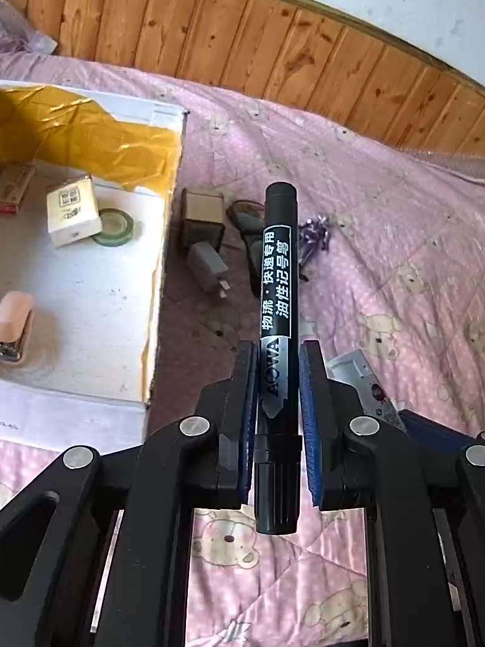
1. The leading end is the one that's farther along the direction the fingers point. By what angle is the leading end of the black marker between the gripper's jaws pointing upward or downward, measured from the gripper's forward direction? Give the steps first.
Ends: upper (278,182); lower (277,534)
Axis, lower to upper (right, down, forward): (0.04, -0.93, 0.36)
Fingers: (0.07, -0.43, 0.90)
Result: 43° up
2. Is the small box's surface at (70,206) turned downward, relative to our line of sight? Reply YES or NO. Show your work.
Normal (right, down, forward): (0.06, -0.45, -0.89)
Result: NO
